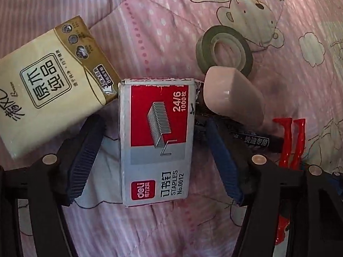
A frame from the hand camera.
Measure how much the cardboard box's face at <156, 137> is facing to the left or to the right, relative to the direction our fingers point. right by 15°
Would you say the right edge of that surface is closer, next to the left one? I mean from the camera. no
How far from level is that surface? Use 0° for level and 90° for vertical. 19°
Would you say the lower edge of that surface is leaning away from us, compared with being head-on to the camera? yes
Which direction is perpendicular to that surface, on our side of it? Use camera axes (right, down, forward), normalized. (0.33, 0.27, -0.91)
